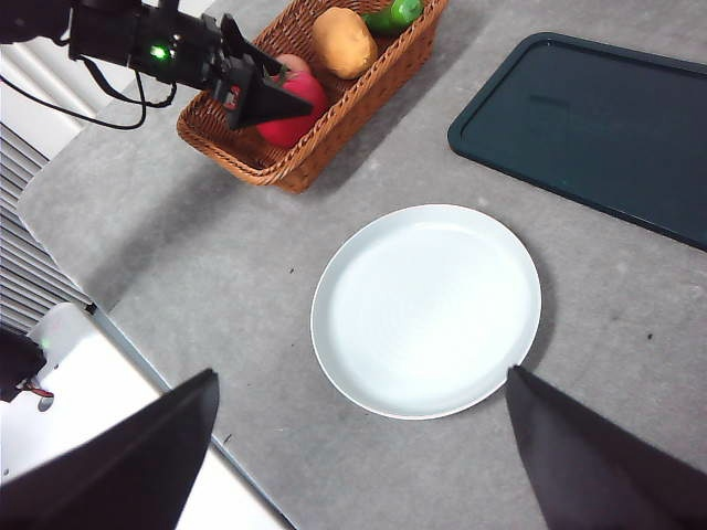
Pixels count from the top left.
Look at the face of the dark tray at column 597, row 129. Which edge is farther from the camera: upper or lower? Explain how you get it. Normal (right, down, forward): (-0.35, -0.49, -0.80)
Result: Upper
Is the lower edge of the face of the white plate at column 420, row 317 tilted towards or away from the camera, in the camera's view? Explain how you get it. Normal (right, down, forward): (-0.36, -0.47, -0.80)
Result: Towards
